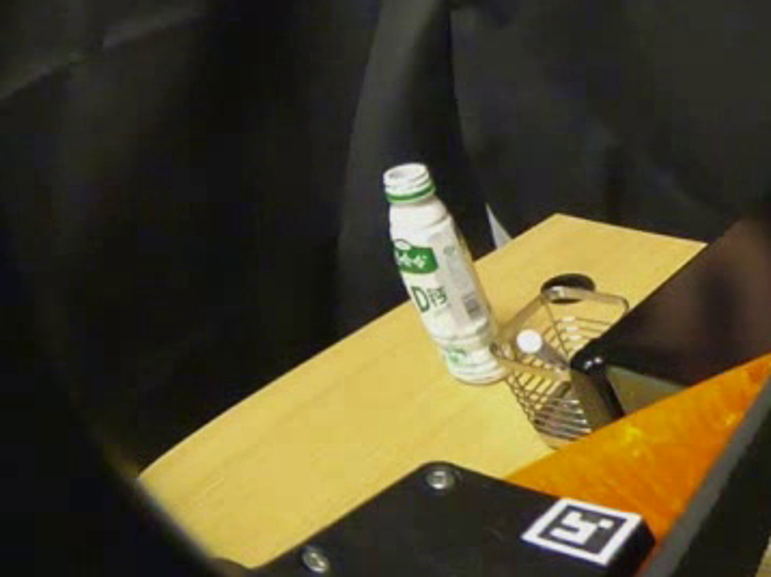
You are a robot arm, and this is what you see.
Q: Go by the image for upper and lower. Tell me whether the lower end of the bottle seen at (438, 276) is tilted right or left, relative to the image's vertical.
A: right
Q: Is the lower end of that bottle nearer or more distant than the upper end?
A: more distant
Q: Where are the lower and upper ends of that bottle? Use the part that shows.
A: (484, 383) and (405, 164)
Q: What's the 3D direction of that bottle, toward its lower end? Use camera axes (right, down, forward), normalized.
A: (0.29, 0.88, 0.37)
